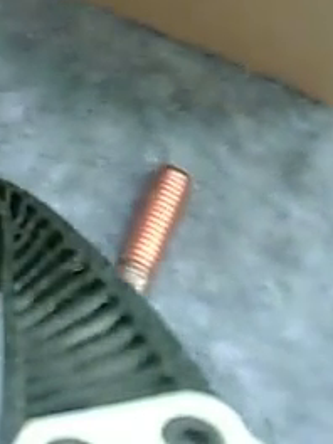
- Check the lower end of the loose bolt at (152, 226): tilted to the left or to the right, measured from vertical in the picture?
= left
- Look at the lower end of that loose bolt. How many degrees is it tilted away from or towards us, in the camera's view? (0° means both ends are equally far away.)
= towards by 21 degrees
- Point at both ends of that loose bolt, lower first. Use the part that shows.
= (129, 287) and (175, 167)
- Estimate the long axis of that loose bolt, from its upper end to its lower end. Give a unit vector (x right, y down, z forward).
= x=-0.35, y=0.86, z=-0.36
